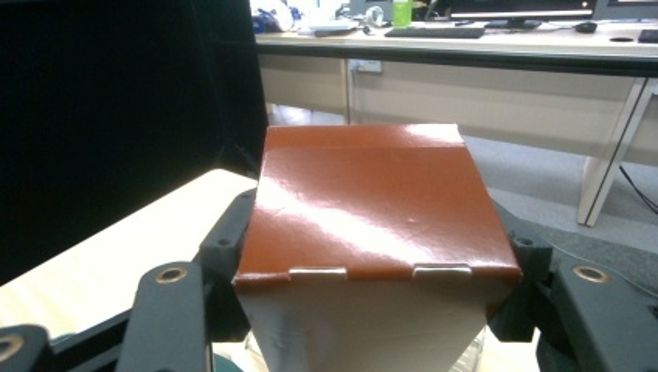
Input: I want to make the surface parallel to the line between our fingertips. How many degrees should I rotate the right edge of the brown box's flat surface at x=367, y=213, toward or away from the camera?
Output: 0°
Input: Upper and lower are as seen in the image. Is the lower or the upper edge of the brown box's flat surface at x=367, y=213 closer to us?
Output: Lower
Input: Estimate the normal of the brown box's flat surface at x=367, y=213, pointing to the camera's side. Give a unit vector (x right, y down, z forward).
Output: x=0.01, y=-0.72, z=-0.70
